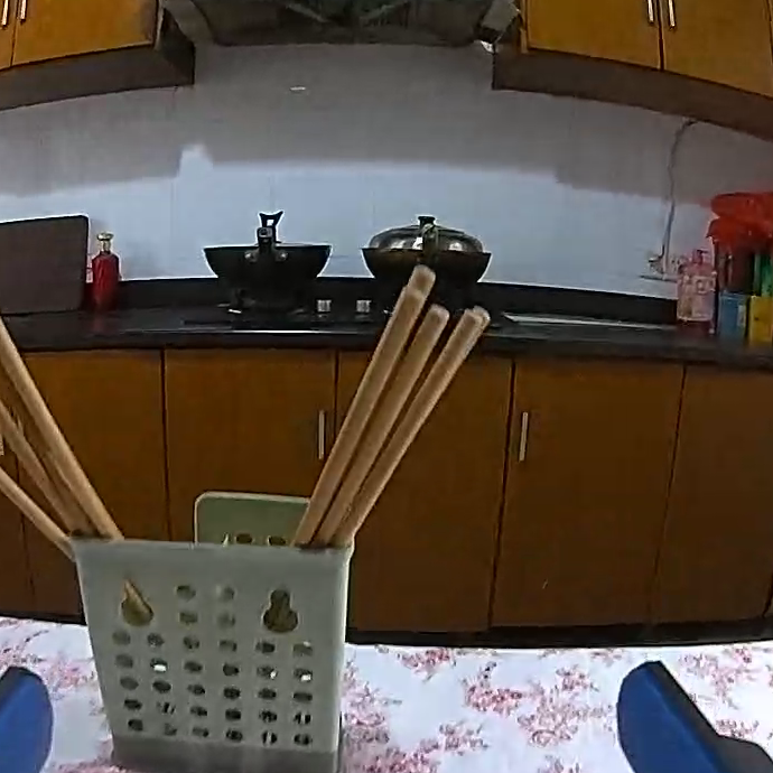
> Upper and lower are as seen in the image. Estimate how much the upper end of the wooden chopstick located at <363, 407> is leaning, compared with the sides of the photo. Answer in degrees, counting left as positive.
-24
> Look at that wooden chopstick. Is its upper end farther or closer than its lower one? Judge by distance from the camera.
Closer.
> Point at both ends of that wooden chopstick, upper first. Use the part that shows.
<427, 267> and <300, 547>
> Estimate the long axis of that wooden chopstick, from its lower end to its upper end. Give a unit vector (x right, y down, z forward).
x=0.37, y=-0.79, z=-0.49
